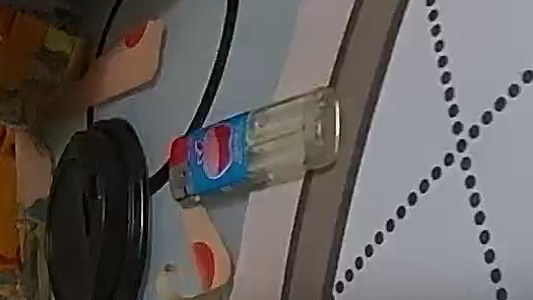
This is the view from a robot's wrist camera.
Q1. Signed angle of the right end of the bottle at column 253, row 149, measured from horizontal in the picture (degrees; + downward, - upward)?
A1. -17

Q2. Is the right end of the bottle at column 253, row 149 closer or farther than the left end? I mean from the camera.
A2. closer

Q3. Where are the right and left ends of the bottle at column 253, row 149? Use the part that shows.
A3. column 342, row 123 and column 167, row 177

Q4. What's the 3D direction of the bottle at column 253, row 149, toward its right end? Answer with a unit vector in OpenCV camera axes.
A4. x=0.75, y=-0.19, z=-0.63

